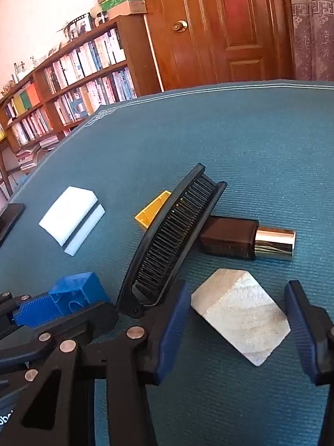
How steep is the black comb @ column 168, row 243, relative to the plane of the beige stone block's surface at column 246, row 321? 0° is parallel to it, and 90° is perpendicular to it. 3 deg.
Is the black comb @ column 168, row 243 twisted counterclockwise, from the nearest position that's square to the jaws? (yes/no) No.
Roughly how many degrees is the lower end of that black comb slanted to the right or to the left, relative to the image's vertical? Left by 30 deg.
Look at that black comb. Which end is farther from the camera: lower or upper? Upper.
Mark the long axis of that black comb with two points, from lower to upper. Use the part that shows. column 128, row 317 and column 212, row 170
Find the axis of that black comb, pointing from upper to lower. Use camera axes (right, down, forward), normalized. (-0.51, 0.83, -0.24)
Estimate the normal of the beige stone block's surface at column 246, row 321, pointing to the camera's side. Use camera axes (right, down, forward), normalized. (0.07, -0.18, -0.98)
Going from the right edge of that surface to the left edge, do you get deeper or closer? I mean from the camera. Closer.
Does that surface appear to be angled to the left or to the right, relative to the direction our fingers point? Right.
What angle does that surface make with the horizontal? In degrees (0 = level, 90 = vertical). 42 deg.
